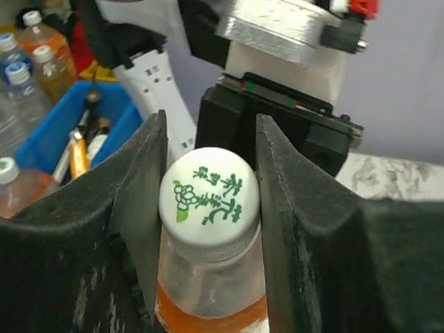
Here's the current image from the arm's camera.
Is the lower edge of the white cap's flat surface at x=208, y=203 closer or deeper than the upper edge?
Closer
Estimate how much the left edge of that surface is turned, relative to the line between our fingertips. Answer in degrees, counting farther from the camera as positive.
-1
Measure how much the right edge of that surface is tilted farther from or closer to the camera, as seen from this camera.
3 degrees closer to the camera
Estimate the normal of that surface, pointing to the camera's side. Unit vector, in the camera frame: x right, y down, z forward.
x=-0.02, y=-0.33, z=-0.94
